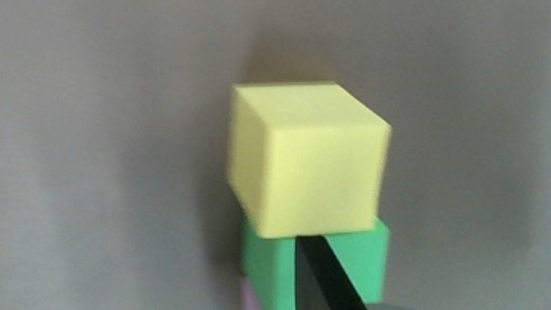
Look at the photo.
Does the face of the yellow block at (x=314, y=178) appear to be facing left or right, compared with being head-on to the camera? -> right
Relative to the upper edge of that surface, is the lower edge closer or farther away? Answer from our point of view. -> farther away
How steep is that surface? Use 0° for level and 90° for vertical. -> 2°
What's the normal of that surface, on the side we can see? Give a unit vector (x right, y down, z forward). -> (0.27, 0.43, -0.86)
